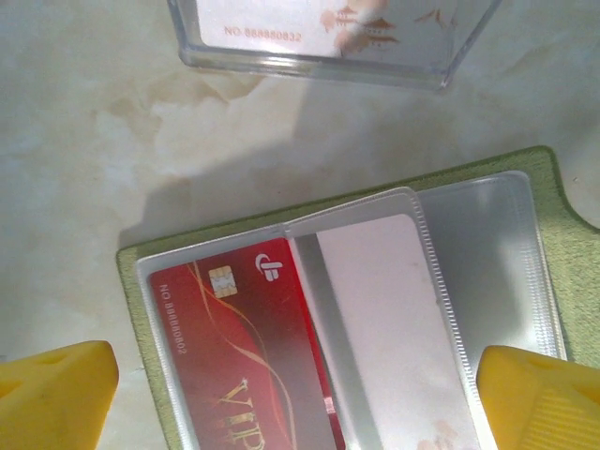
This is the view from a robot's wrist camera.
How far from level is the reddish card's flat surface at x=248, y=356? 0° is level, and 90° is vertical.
5 degrees.
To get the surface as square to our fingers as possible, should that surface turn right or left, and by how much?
Turn it right by 3 degrees.
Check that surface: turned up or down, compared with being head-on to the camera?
Down.
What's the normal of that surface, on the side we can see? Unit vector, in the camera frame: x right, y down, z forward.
[-0.03, 0.07, -1.00]
